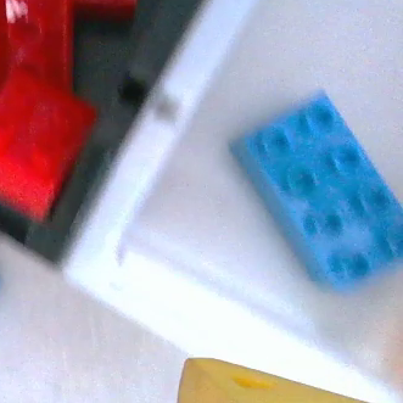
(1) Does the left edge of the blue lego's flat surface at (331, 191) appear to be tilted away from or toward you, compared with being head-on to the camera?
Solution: Toward.
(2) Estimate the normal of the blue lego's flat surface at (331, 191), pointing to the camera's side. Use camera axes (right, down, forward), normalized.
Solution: (0.17, -0.05, -0.98)
